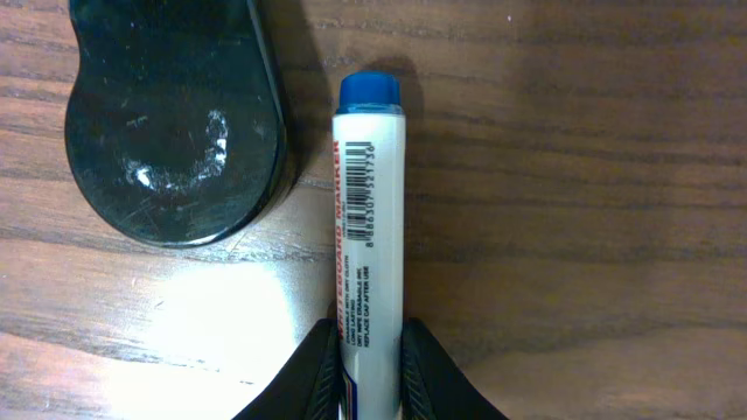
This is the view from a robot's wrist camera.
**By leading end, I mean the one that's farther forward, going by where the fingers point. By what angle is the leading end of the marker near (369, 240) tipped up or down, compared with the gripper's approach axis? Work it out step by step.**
Ends: upper (371, 72); lower (366, 419)
Axis, lower to upper (right, down, forward): x=0.02, y=-0.99, z=-0.15
Fingers: x=0.00, y=-0.42, z=0.91
Result: up by 74 degrees

